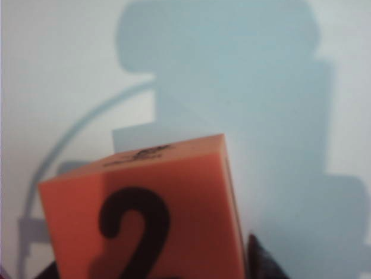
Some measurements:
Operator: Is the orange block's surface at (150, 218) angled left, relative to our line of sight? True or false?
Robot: True
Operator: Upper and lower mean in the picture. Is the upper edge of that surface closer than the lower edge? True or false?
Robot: True
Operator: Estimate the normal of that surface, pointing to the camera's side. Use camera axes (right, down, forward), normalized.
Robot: (-0.11, 0.13, -0.99)
